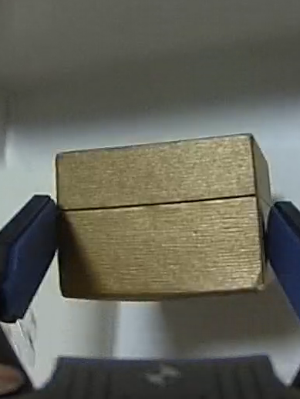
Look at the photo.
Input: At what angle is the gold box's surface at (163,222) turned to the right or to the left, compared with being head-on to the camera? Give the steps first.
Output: Normal (right, down, forward): x=-0.29, y=-0.15, z=-0.95
Result: 16 degrees left
